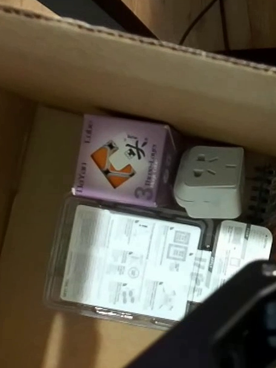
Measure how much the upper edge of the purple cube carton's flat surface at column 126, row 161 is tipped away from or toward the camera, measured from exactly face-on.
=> away from the camera by 4 degrees
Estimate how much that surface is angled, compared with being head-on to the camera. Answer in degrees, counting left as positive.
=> 20
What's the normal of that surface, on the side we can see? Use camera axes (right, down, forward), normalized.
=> (-0.32, -0.02, -0.95)
